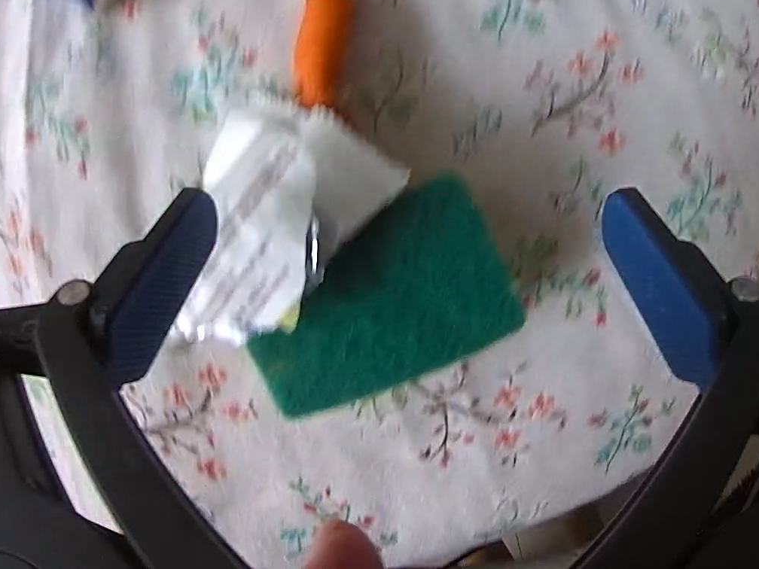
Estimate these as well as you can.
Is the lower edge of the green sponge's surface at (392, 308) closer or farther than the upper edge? Farther.
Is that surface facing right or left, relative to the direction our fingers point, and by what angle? Right by 5°.
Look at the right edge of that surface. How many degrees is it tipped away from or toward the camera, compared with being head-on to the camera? Away by 3°.
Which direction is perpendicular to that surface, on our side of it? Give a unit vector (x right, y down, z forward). (0.03, 0.16, -0.99)
